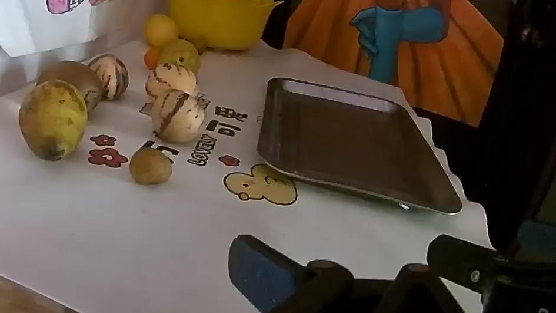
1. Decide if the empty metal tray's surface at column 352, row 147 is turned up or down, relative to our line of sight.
up
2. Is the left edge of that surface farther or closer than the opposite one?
closer
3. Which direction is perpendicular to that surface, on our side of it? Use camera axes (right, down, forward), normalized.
[0.23, -0.87, -0.43]
